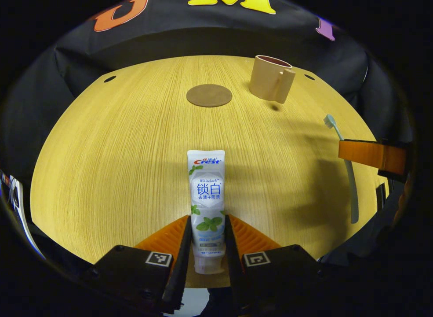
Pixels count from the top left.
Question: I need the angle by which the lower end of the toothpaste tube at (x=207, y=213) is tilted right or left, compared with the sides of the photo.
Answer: Right by 3°.

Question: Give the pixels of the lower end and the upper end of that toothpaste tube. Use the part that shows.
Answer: (x=211, y=274) and (x=205, y=150)

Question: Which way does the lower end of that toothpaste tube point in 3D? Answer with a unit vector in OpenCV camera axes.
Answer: [0.05, 0.93, -0.35]

